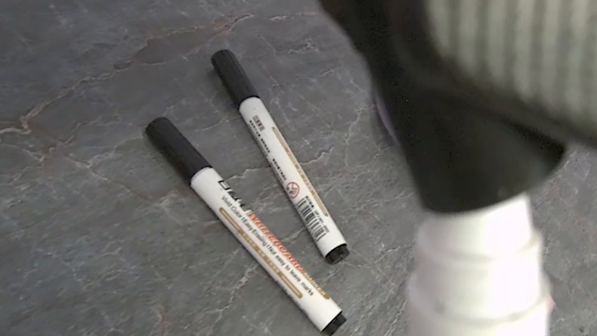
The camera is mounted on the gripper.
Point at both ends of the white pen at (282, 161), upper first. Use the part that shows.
(218, 51) and (340, 260)
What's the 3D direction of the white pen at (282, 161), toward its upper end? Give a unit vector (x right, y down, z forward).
x=-0.47, y=-0.79, z=0.39
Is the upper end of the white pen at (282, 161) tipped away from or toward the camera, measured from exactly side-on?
Away
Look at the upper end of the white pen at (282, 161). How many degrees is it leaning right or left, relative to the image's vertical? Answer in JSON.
{"direction": "left", "degrees": 30}
